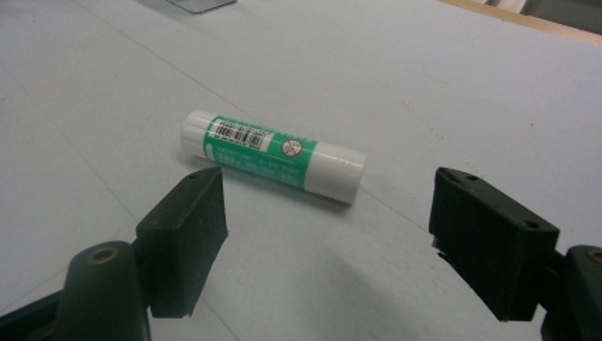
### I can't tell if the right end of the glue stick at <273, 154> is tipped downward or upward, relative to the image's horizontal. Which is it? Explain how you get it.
Ends: right <360, 180>; left <182, 126>
Result: downward

